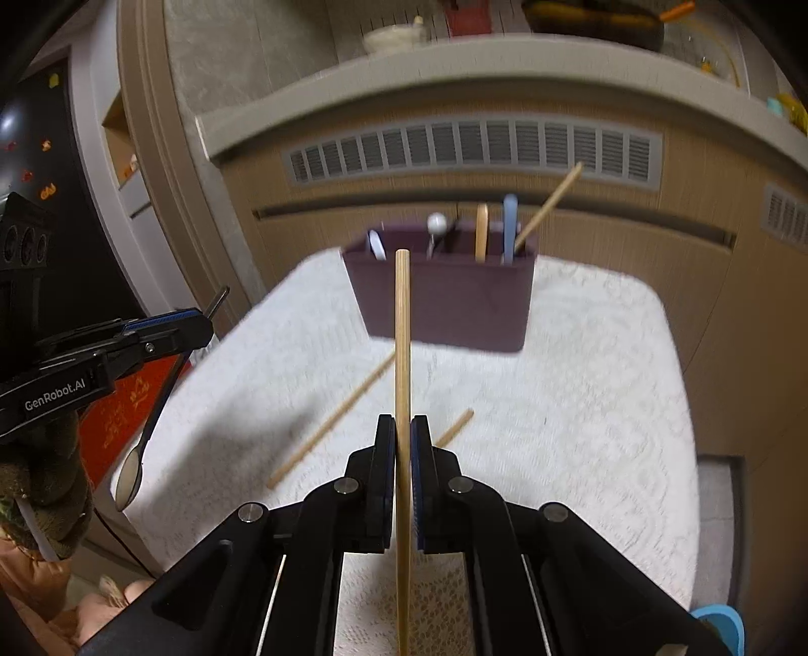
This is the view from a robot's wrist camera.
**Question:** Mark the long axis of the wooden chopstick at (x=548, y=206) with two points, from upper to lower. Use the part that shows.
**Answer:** (x=583, y=163) and (x=512, y=249)

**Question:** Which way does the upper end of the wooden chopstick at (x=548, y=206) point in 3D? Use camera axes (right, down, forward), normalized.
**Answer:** (0.57, -0.71, -0.42)

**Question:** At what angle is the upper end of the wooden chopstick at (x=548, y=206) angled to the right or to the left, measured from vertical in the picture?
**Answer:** Right by 40 degrees.

